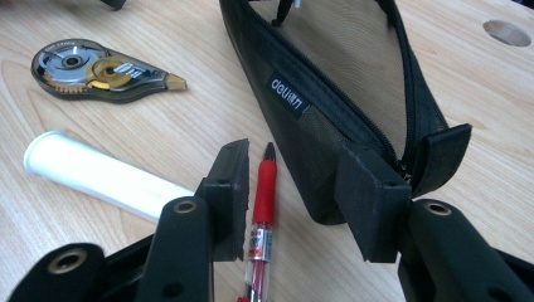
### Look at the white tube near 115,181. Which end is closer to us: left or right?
Right.

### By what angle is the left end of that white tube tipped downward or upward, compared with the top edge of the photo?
21 degrees up.

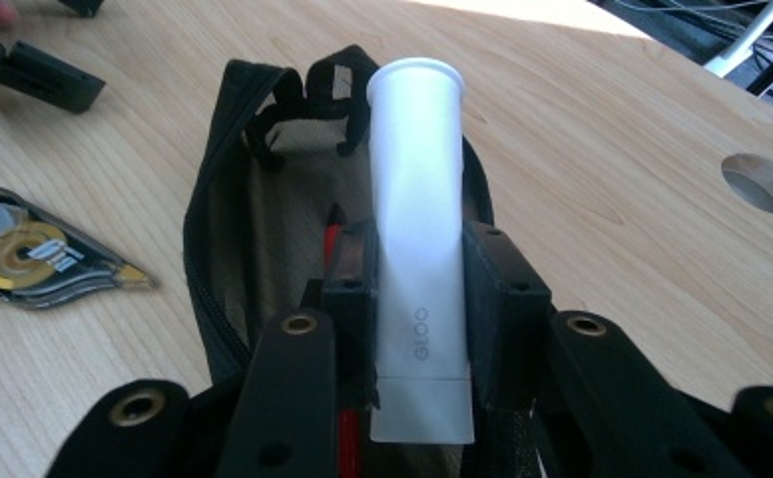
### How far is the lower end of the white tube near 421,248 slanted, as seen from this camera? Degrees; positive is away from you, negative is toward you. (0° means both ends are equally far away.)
-18

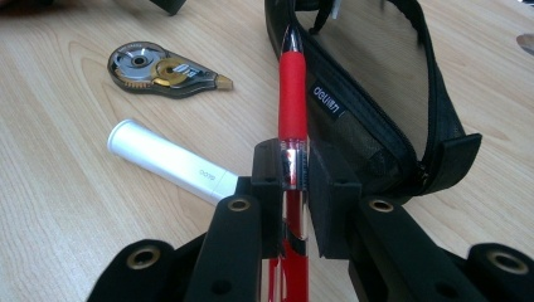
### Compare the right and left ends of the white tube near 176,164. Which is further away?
Left.

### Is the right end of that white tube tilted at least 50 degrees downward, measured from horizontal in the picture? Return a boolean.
False

